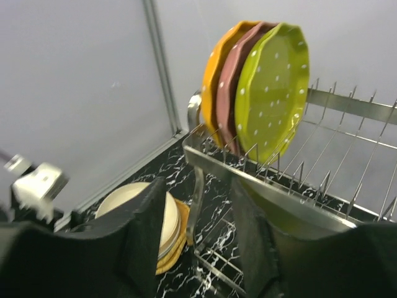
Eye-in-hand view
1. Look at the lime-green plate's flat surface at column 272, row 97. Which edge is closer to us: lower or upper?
Upper
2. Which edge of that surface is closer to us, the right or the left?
Left
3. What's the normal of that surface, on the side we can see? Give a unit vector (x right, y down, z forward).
[0.74, 0.26, -0.63]
